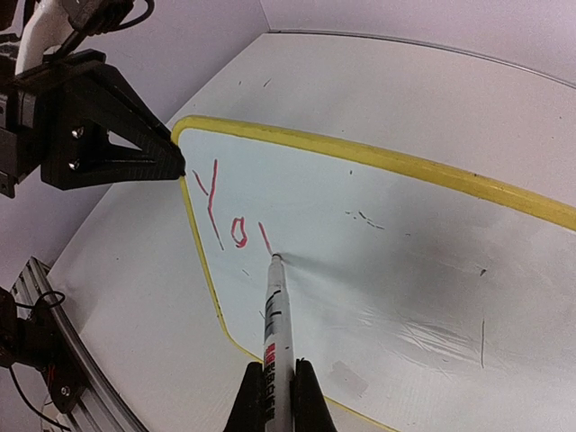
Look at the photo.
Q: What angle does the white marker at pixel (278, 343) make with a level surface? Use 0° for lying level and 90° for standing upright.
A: 31°
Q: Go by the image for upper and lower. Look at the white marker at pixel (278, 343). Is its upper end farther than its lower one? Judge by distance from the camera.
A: Yep
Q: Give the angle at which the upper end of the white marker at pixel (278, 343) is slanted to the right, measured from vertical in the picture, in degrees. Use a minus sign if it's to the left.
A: -1
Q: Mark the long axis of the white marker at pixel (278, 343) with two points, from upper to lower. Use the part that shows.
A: (276, 255) and (280, 431)
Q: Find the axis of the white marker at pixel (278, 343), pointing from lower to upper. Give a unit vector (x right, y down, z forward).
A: [-0.04, -0.41, 0.91]
